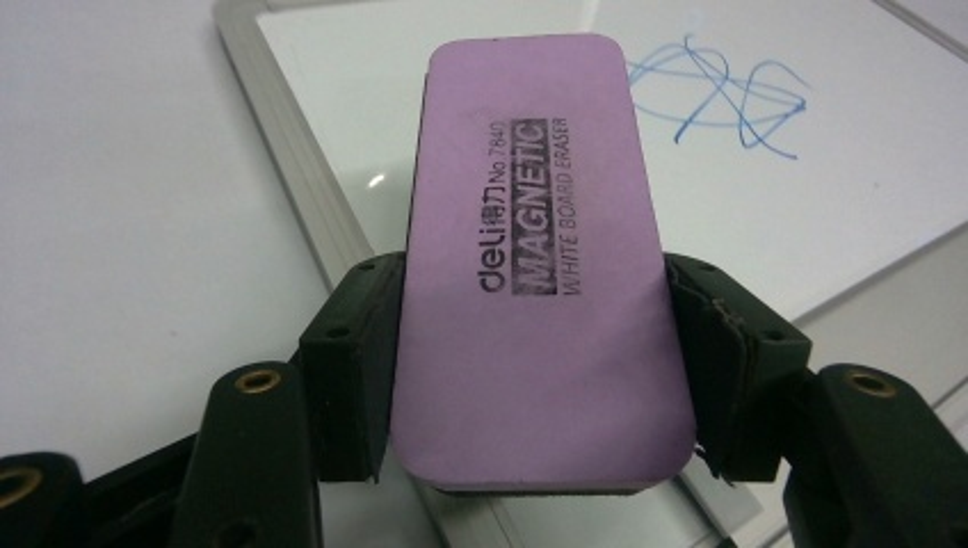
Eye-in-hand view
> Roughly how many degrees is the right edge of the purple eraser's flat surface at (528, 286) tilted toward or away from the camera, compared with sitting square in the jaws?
0°
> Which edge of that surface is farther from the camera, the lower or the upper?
upper
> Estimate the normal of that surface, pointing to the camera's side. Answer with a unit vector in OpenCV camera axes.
[-0.01, -0.44, -0.90]
